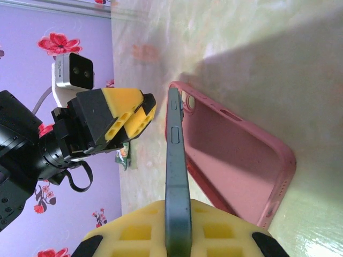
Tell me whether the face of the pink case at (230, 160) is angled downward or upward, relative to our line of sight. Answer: down
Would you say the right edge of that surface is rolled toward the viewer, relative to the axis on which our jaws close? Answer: yep
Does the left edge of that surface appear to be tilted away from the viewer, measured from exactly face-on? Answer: yep
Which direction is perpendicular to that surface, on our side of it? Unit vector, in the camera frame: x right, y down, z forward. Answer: (-0.91, 0.07, -0.41)
